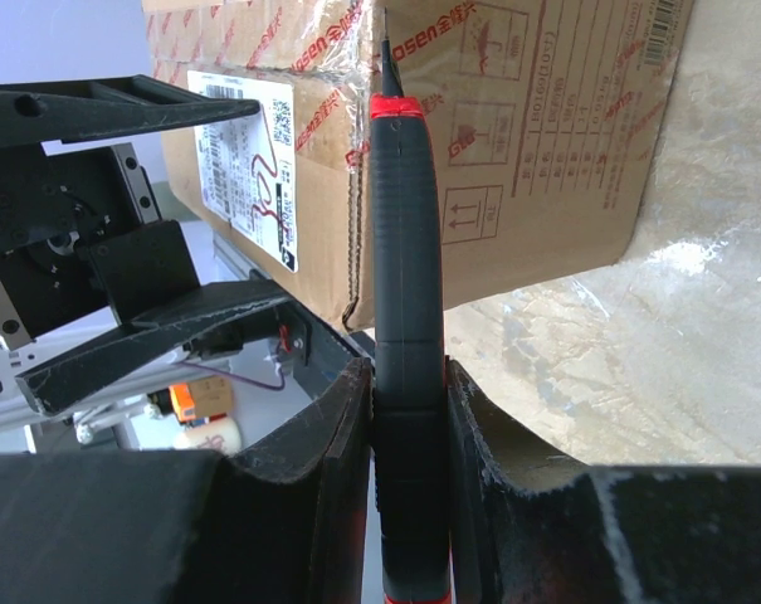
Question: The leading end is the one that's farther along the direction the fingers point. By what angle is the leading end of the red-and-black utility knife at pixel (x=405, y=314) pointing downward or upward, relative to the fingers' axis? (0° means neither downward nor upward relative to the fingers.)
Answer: 35 degrees upward

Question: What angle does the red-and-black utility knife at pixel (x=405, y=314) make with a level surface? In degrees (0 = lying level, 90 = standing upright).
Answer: 13 degrees

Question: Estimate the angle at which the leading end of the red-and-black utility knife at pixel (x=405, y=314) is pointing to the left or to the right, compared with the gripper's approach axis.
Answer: 3 degrees to the left

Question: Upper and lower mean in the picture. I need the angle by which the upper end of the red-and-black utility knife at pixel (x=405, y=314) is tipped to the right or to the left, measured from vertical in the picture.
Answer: 2 degrees to the left

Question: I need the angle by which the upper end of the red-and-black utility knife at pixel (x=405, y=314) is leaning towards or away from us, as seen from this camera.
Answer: 6 degrees away from us

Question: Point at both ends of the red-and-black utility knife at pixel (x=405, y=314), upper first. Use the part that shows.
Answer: (x=394, y=28) and (x=417, y=603)

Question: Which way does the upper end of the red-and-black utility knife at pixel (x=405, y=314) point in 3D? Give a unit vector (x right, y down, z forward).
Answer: [-0.03, -0.99, 0.10]

